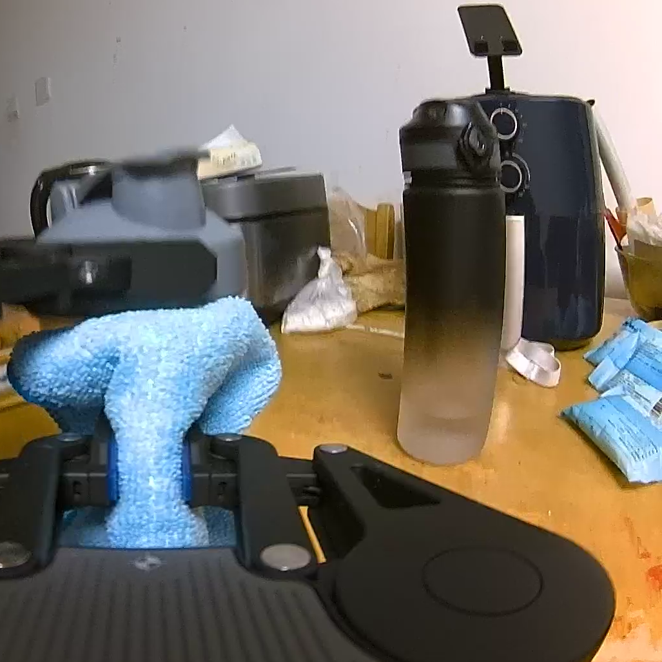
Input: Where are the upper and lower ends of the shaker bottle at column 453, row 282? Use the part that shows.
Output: column 443, row 100 and column 435, row 463
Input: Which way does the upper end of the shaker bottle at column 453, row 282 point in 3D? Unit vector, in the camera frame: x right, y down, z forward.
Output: (-0.02, -0.94, -0.33)
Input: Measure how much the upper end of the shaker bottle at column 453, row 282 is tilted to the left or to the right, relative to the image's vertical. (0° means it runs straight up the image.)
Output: to the right by 1°
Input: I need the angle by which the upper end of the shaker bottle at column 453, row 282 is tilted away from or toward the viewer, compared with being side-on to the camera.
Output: toward the viewer by 16°
